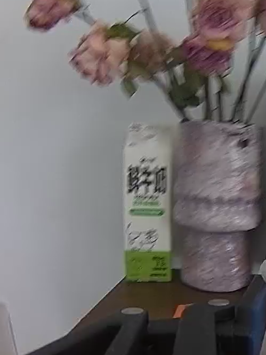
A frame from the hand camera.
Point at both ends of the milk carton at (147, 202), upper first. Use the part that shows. (149, 124) and (148, 281)
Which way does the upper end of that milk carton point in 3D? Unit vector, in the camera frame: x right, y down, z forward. x=0.02, y=-1.00, z=-0.08
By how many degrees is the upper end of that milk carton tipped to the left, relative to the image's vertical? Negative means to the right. 0
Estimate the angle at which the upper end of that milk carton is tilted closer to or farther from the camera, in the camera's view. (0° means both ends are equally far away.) Closer by 8 degrees
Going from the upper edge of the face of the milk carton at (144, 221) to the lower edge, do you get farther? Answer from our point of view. Yes
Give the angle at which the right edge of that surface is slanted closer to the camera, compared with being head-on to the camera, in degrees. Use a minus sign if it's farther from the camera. 6
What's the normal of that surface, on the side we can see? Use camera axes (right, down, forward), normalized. x=-0.13, y=0.09, z=-0.99
